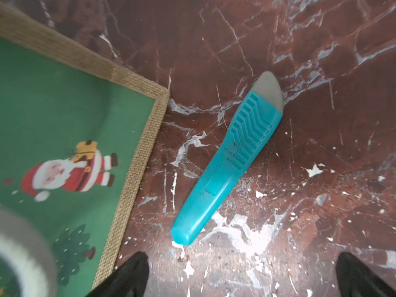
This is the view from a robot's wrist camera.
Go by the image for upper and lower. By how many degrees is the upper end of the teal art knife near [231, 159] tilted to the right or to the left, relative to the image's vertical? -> right by 32 degrees
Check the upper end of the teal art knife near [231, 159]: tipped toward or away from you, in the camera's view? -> toward
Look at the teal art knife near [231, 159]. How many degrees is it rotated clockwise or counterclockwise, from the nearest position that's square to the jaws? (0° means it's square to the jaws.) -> CW by 35 degrees
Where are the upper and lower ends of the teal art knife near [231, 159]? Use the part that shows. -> [281, 80] and [177, 243]
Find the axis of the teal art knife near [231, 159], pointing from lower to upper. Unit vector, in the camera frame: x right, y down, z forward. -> [0.52, -0.82, -0.25]
